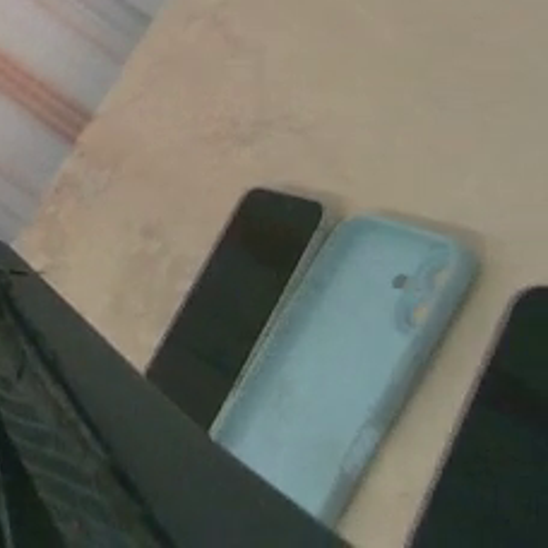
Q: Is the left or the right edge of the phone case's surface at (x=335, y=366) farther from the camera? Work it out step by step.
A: Normal (right, down, forward): (-0.65, -0.47, -0.60)
Result: The left edge
